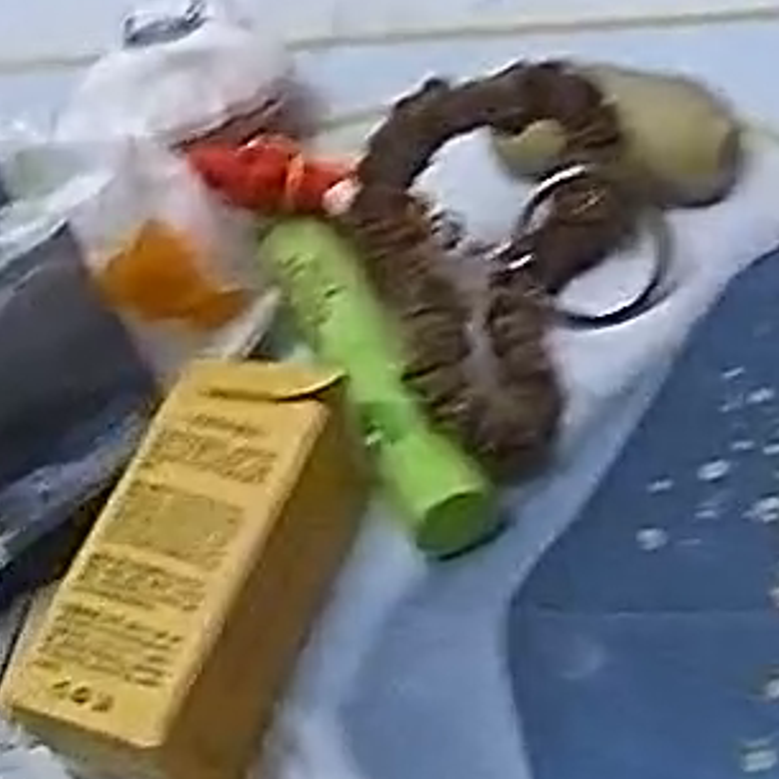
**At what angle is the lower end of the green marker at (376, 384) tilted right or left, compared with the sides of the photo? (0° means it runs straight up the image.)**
Right by 27°

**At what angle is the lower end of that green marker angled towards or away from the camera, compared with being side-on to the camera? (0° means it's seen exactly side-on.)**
Towards by 41°

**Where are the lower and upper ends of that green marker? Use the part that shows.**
(463, 552) and (289, 215)

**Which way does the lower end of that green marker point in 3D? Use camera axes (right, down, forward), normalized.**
[0.35, 0.68, -0.64]

